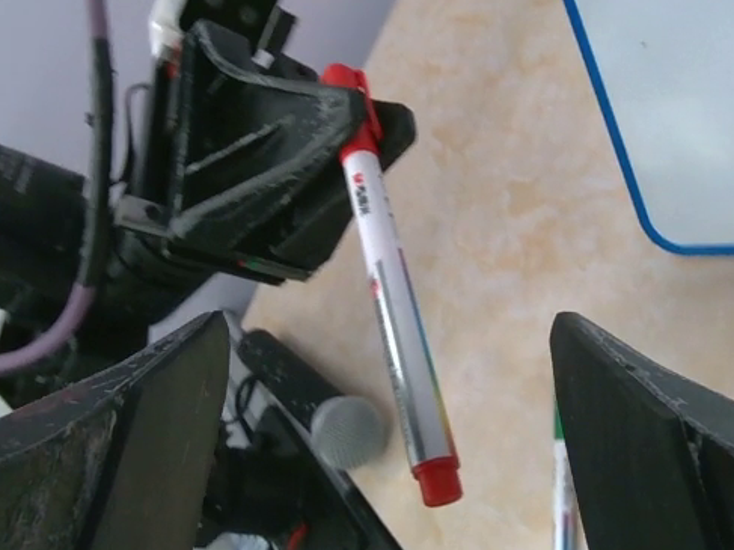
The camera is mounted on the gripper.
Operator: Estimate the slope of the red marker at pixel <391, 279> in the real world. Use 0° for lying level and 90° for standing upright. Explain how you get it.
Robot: Ends: upper <342, 61>; lower <442, 506>
Axis, lower to upper (right, down, forward): x=-0.16, y=-0.82, z=0.56
Up: x=-0.79, y=-0.31, z=-0.54
Result: 5 deg.
